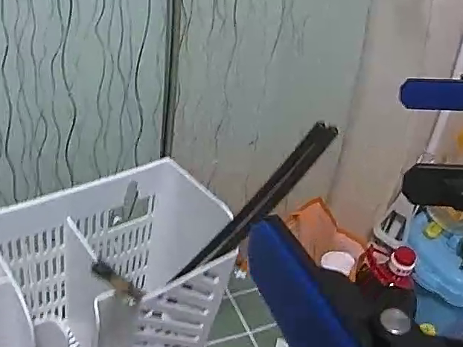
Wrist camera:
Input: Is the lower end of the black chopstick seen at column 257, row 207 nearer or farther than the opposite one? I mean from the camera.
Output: Farther
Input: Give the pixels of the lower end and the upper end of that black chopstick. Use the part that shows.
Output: column 175, row 284 and column 332, row 124
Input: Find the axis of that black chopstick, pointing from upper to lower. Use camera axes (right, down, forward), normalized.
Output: (-0.66, 0.70, 0.26)
